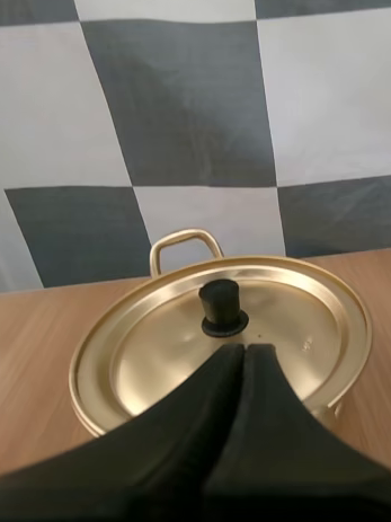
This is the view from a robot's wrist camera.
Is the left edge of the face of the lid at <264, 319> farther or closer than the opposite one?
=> Farther
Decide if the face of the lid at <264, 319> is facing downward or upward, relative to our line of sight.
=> Up
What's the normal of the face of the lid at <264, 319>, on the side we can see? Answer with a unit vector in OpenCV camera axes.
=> x=-0.23, y=-0.86, z=-0.46
